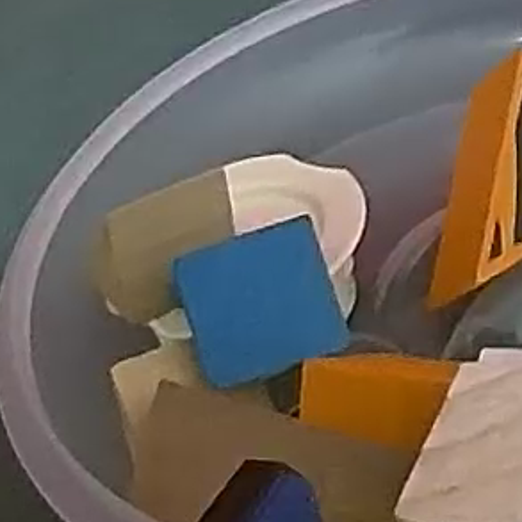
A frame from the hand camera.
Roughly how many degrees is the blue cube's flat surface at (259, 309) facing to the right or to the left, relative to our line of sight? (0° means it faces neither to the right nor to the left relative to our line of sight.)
2° right.
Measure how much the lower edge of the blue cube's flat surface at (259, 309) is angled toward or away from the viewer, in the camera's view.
5° toward.
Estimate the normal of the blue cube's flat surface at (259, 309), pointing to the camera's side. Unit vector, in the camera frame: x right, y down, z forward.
x=0.03, y=-0.12, z=-0.99
